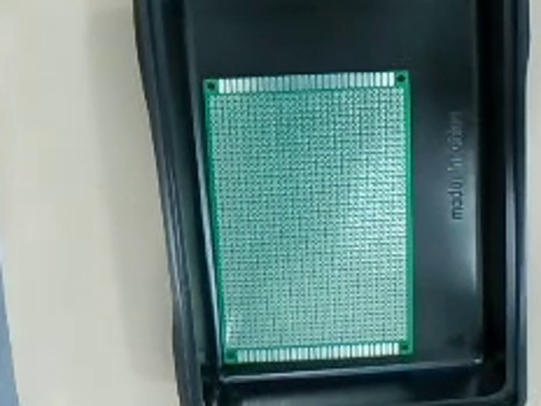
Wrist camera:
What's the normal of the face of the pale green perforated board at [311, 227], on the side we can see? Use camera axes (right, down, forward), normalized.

(-0.02, 0.27, -0.96)

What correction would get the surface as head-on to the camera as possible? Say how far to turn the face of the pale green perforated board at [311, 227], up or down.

Turn it up by 17°.

